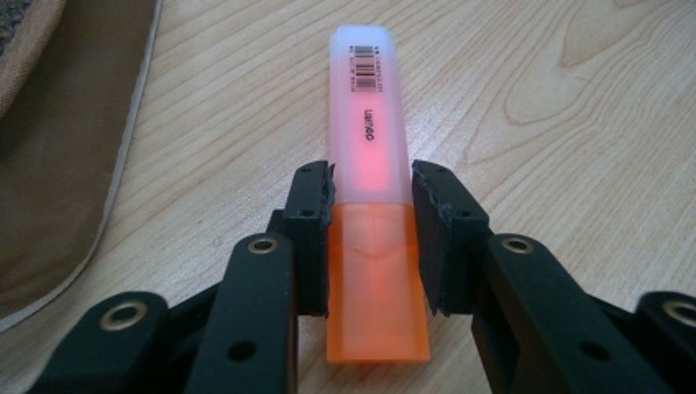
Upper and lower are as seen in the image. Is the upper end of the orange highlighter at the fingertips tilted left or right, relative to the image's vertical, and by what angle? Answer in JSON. {"direction": "left", "degrees": 2}
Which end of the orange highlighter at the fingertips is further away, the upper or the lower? upper
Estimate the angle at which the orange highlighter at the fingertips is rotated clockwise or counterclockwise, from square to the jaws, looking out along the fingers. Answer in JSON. {"direction": "none", "degrees": 0}
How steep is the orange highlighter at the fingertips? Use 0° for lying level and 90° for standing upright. 1°
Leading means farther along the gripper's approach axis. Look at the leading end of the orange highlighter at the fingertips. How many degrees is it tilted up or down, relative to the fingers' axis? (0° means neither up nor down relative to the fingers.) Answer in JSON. {"direction": "up", "degrees": 46}
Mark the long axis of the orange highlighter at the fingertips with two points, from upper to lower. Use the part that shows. column 365, row 25 and column 375, row 362
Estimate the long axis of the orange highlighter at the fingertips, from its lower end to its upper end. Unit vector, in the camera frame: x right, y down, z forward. [0.00, -0.89, 0.45]
